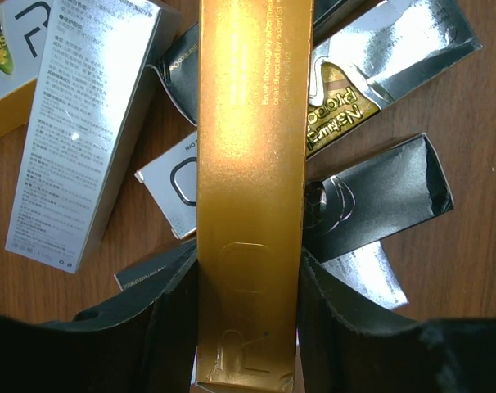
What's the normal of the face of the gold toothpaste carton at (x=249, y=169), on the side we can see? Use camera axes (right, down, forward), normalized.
x=-0.15, y=0.13, z=-0.98
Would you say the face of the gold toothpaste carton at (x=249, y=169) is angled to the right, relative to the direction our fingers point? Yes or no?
no
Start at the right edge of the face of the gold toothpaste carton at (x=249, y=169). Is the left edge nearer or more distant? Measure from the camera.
more distant
